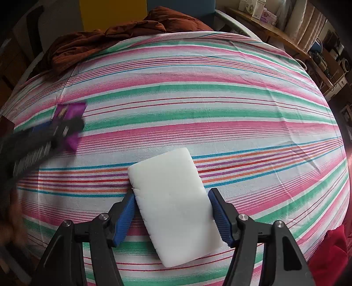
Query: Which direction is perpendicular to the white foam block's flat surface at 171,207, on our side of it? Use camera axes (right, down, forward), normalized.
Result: x=0.04, y=-0.44, z=-0.90
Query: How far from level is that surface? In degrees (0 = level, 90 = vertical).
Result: 4°.
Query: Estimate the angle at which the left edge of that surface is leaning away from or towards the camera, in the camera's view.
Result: 1° towards.
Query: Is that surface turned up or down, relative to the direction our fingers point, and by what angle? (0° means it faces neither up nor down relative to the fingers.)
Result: 36° up.
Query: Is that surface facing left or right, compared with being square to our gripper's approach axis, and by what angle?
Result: 1° right.
